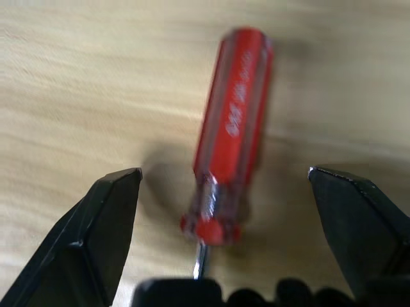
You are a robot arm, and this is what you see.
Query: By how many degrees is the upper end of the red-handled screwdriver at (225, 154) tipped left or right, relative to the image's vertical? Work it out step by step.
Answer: Ends: upper (251, 28); lower (200, 279)
Result: right by 11°
